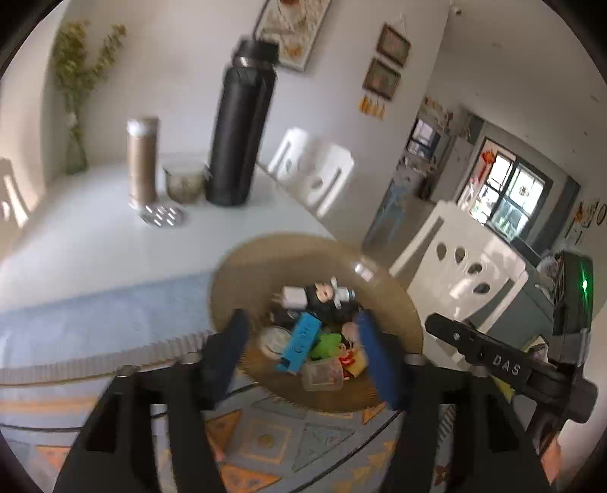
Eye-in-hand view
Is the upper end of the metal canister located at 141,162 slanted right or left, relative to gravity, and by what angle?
0 deg
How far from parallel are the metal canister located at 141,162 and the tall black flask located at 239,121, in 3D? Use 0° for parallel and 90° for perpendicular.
1 deg
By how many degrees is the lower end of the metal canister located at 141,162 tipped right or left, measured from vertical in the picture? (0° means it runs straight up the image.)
1 deg left
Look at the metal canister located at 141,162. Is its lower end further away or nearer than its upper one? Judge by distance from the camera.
further away
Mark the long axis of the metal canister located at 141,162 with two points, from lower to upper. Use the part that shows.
142,208 and 144,117
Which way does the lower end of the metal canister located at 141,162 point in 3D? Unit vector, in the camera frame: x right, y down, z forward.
[-0.28, 0.79, 0.54]
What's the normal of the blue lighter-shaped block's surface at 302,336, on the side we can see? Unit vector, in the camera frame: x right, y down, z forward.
[0.16, -0.73, -0.66]
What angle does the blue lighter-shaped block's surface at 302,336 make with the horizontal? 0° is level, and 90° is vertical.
10 deg
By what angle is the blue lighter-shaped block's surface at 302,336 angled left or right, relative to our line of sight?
10 deg right
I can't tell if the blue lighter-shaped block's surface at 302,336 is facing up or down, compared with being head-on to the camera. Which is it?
up
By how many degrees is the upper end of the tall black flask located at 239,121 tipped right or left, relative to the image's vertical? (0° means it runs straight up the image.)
12 deg right
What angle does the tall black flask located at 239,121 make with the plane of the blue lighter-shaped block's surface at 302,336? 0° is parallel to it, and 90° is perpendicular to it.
80 deg
